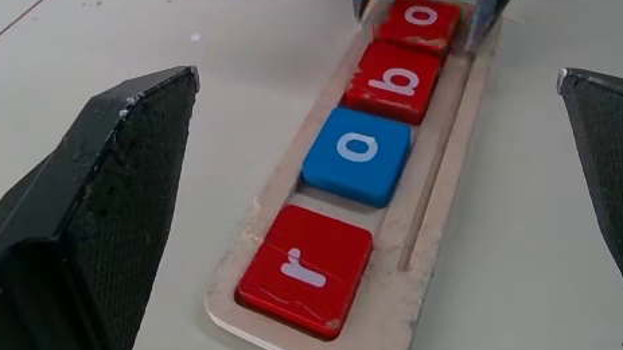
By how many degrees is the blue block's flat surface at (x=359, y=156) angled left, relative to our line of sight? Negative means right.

3

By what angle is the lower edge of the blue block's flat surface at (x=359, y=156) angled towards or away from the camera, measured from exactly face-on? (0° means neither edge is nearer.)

Towards the camera by 36°

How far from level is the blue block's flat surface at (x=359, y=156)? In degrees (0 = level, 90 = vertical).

2°

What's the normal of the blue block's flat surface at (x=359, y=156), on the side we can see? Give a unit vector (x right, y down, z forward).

(-0.10, -0.57, -0.82)

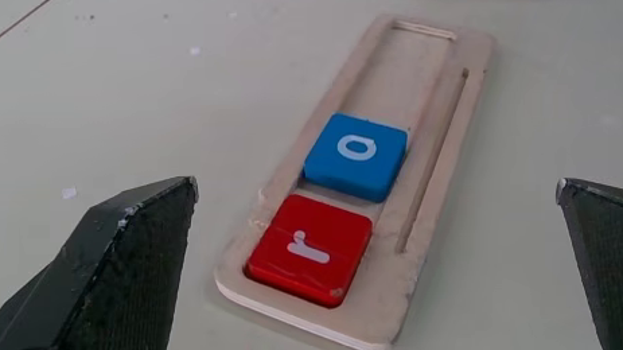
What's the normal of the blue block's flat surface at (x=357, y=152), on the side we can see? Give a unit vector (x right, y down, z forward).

(-0.05, -0.64, -0.77)

